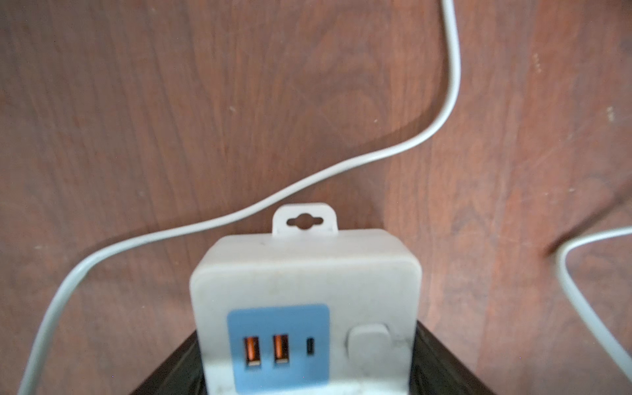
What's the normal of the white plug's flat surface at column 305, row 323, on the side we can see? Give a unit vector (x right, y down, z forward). x=0.08, y=0.13, z=-0.99
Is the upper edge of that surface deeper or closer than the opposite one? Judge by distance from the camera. closer
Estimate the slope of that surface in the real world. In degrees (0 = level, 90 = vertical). 7°
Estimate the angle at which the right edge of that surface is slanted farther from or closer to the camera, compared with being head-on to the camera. 3° farther
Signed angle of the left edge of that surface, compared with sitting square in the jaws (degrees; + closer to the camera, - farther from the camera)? 4
